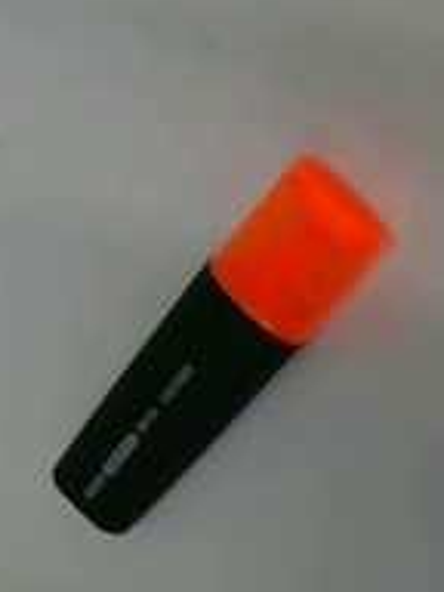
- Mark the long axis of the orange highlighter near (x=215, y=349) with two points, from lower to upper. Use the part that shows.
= (x=83, y=515) and (x=348, y=185)
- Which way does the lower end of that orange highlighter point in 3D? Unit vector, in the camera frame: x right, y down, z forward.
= [-0.56, 0.71, 0.44]
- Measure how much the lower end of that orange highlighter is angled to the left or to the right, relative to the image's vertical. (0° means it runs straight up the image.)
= left by 39 deg
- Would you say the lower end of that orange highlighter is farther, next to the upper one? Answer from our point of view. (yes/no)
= yes
